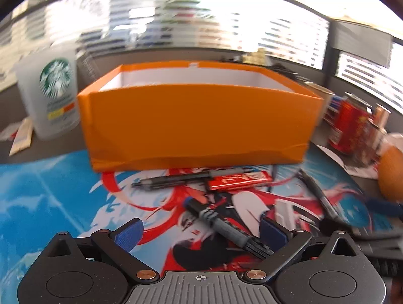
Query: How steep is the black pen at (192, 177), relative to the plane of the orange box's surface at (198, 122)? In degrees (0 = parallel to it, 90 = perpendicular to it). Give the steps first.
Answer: Ends: left (132, 187); right (253, 167)
Axis, right to left (right, down, forward): [-0.97, 0.13, -0.19]
Other normal: [0.13, 0.55, -0.83]
Result: 6 degrees
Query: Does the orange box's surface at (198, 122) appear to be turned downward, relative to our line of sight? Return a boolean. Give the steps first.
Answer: Normal (right, down, forward): [0.13, 0.55, -0.83]
Result: True
